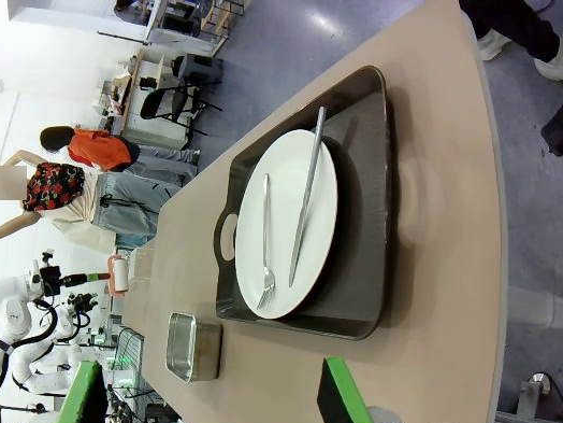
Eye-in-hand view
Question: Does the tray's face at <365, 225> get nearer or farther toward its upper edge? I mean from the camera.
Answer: Farther.

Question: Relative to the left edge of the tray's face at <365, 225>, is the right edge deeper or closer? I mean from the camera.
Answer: Closer.

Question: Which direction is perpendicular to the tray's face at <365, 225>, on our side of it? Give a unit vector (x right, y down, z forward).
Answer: x=-0.81, y=-0.19, z=-0.55

